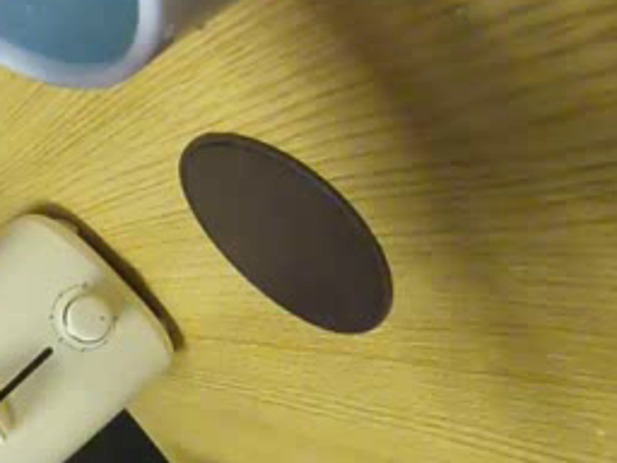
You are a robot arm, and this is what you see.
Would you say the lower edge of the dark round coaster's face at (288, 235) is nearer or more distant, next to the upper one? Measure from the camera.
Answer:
more distant
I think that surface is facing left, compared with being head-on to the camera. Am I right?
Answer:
yes
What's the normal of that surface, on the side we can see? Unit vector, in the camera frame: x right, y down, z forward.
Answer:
x=-0.59, y=0.61, z=-0.53
